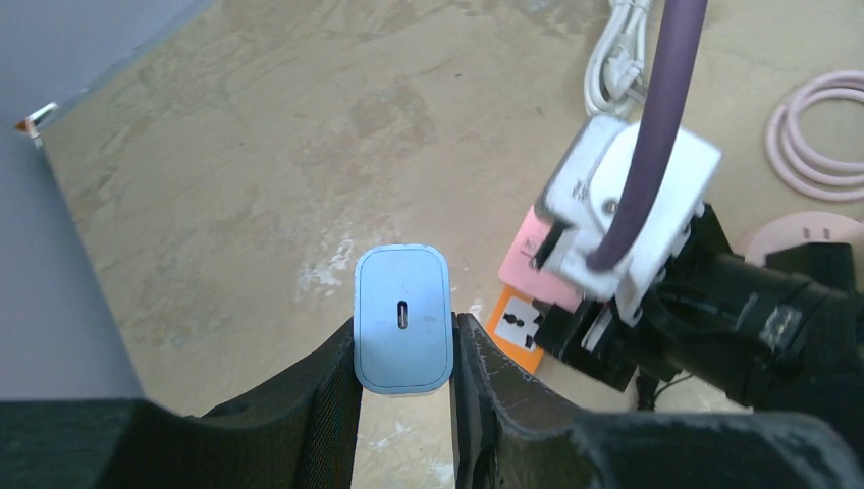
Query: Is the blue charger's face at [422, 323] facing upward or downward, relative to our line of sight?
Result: upward
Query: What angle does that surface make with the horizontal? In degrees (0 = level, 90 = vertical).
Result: 19 degrees
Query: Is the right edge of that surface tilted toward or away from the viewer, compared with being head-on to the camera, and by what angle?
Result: 2 degrees away from the viewer
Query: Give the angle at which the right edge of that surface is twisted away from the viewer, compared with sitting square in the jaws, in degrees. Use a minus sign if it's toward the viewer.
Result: 4
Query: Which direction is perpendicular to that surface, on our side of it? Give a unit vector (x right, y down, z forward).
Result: x=0.06, y=-0.35, z=-0.93
